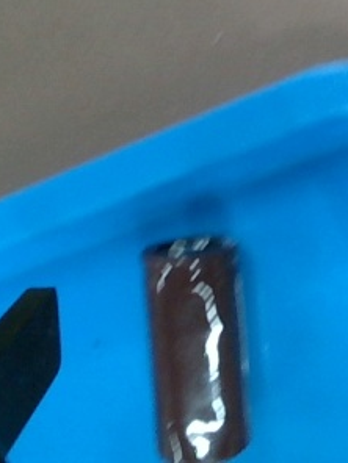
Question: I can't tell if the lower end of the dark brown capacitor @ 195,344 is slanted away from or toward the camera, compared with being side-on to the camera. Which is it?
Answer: away from the camera

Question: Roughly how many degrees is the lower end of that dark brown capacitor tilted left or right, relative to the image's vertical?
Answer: 6 deg right

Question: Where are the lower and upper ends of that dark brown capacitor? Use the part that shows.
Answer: 207,462 and 185,238

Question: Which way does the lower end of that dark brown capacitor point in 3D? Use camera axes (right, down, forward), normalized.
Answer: (0.11, 0.98, 0.15)

